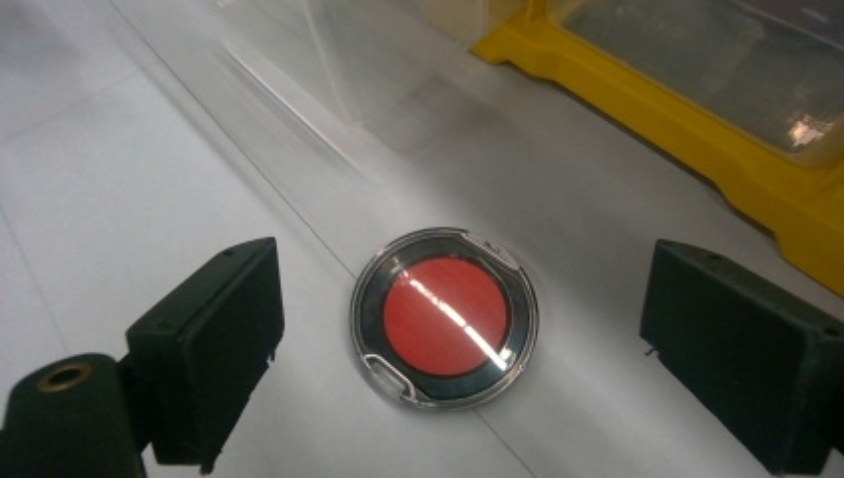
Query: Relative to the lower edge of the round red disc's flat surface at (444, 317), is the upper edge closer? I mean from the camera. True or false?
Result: False
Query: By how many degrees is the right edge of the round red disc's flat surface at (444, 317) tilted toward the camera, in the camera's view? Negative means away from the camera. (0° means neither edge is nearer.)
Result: 0
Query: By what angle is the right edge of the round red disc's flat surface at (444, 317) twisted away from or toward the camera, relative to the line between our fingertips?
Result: 3° toward
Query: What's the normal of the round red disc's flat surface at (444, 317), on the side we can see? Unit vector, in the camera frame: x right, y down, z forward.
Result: (-0.05, -0.46, -0.88)
